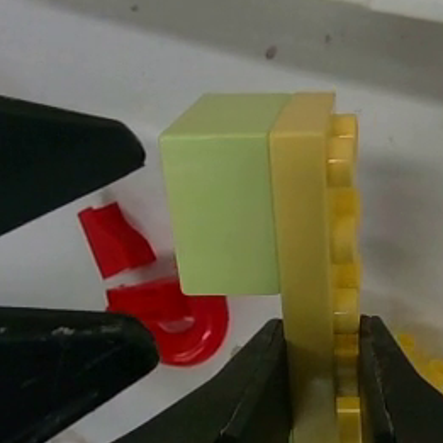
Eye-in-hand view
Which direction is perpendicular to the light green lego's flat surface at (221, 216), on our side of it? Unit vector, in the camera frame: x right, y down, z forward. (-0.21, 0.47, -0.86)
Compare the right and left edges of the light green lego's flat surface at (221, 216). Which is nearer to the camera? the right edge
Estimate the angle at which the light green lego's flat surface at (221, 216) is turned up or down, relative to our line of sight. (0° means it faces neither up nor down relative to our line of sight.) 28 deg down
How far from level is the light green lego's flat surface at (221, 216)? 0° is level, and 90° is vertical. 30 deg
